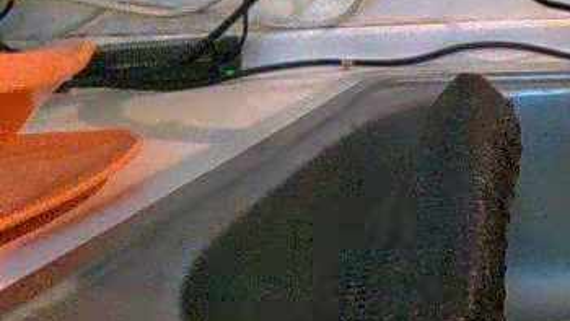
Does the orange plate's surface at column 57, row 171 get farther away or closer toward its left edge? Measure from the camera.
Closer
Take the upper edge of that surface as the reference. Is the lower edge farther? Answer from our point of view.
No
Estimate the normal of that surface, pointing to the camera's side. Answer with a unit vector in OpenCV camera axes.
[0.45, -0.75, -0.49]
